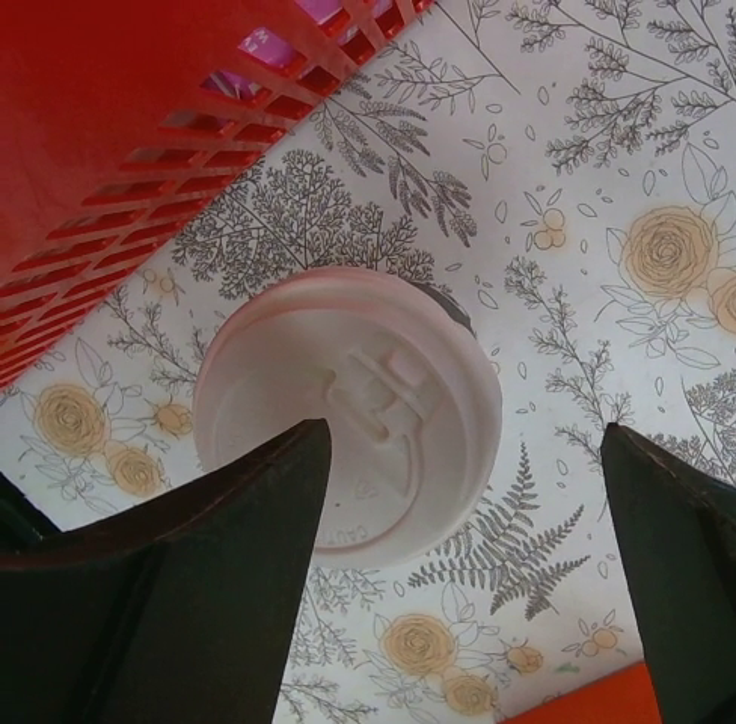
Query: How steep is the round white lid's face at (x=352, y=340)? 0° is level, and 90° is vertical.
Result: 4°.
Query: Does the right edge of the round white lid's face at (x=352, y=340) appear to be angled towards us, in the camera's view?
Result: Yes.
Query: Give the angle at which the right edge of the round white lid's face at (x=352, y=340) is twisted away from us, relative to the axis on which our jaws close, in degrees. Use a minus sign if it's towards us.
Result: -6
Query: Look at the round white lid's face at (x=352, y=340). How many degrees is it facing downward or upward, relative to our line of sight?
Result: Downward by 17°.
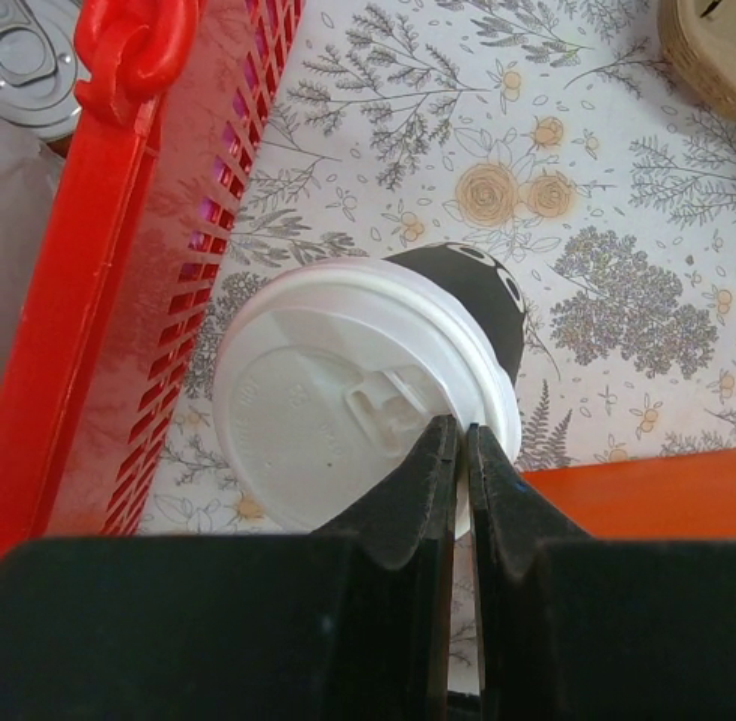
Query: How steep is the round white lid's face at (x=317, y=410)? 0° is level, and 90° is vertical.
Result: 27°.
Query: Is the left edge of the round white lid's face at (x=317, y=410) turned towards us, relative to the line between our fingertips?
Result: No.
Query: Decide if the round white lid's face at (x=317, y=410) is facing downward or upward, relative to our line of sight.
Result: Downward.
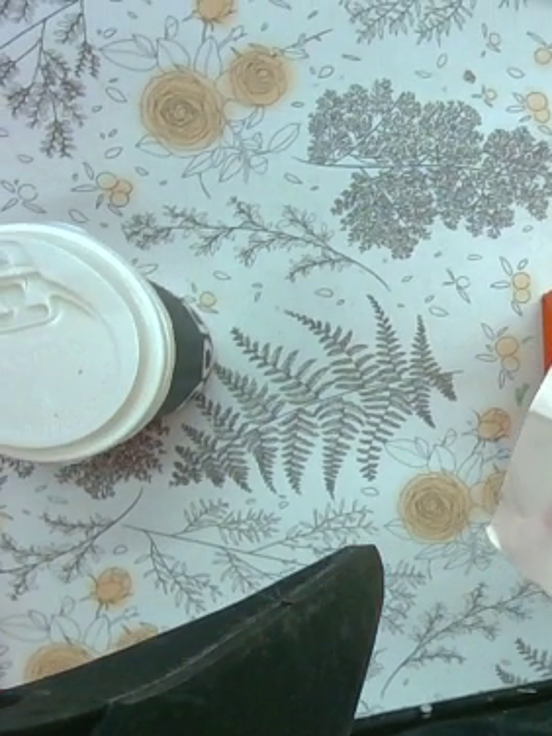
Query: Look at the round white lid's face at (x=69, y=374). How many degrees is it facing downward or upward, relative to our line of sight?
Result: Upward by 2°.
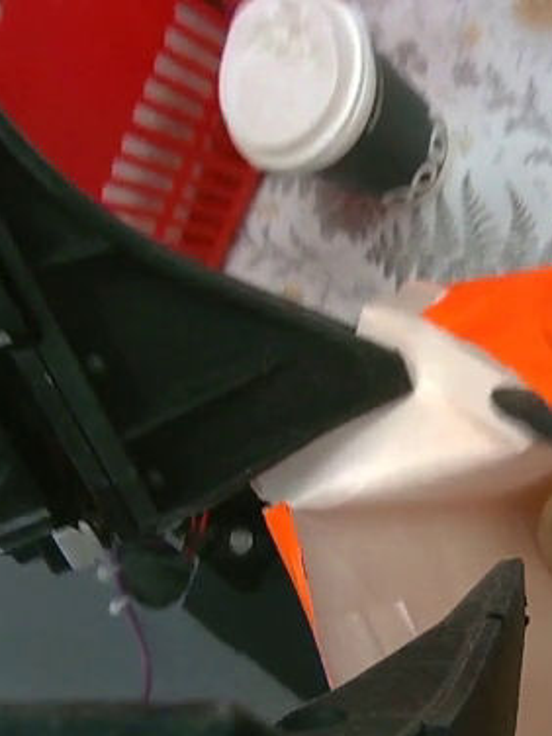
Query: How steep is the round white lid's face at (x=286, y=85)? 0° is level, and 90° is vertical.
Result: 4°.
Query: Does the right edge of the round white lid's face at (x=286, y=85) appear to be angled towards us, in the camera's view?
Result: Yes.
